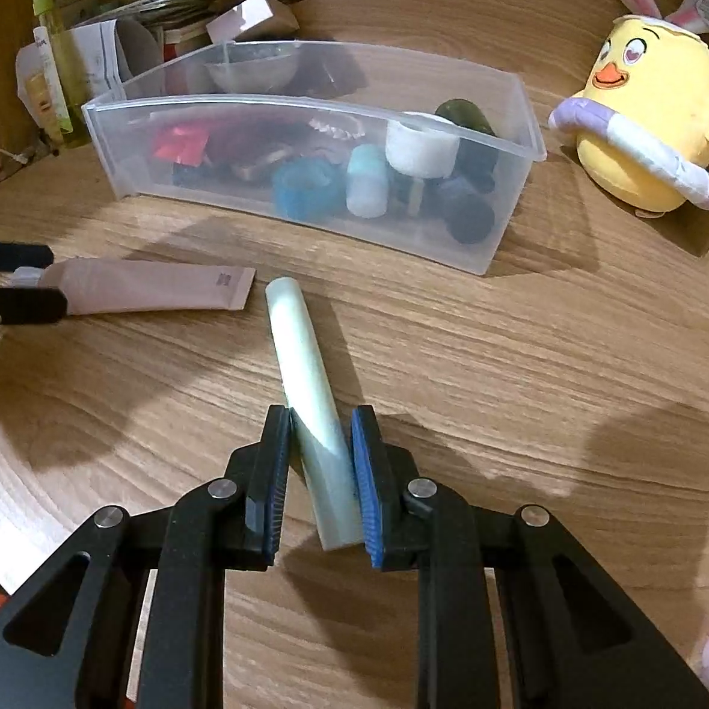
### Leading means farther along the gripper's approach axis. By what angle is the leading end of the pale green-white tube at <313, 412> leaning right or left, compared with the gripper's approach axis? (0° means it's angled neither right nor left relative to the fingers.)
Left by 16°

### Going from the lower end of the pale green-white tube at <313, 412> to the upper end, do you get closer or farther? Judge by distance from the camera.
Farther

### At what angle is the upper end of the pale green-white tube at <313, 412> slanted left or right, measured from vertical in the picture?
Left by 14°

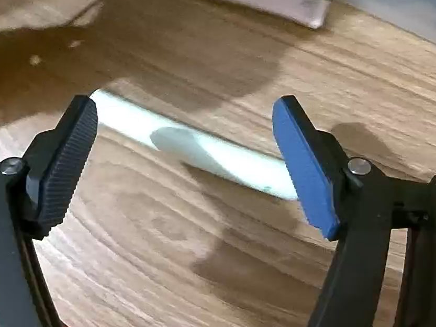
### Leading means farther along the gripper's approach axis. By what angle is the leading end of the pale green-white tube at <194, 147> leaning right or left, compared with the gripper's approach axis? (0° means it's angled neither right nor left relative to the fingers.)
Left by 63°

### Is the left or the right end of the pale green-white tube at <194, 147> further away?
The left end

